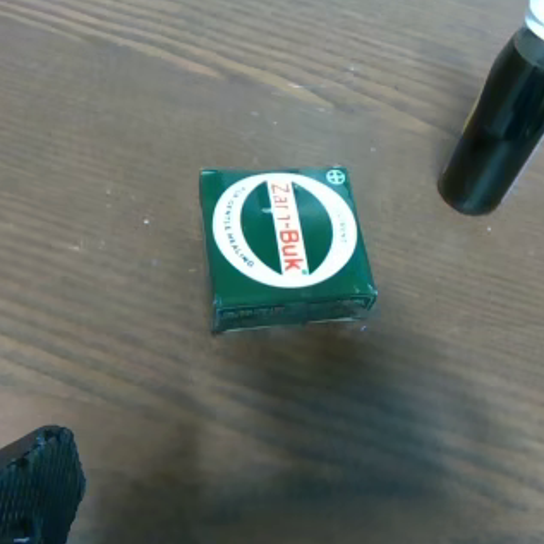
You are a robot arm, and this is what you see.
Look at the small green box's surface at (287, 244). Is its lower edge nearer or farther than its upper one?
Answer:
Nearer
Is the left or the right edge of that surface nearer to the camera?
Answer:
Left
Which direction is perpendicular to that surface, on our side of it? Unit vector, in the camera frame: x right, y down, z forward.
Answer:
[0.09, -0.49, -0.86]
